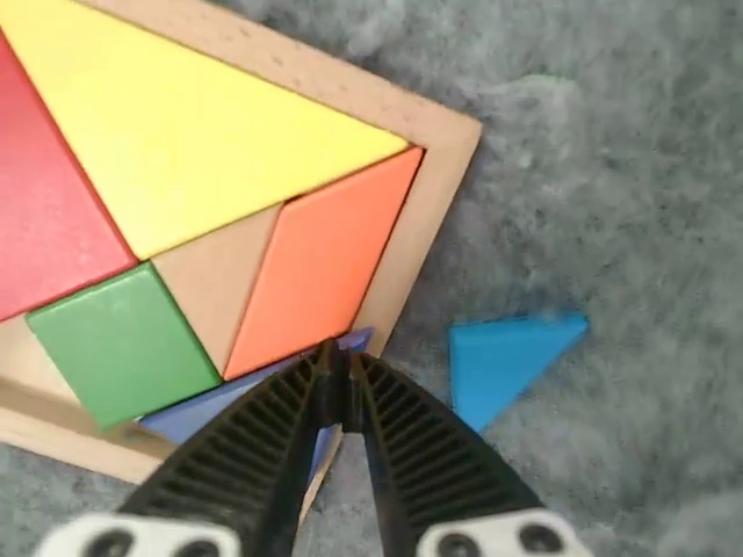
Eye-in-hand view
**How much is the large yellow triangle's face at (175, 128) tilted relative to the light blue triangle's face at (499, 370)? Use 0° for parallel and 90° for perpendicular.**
1 deg

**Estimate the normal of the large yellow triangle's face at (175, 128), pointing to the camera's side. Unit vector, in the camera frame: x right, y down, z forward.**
(-0.01, 0.27, -0.96)

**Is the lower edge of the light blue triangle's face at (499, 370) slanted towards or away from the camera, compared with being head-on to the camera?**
away

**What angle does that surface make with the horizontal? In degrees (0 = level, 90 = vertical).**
2 deg

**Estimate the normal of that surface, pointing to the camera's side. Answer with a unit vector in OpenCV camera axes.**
(-0.01, 0.25, -0.97)

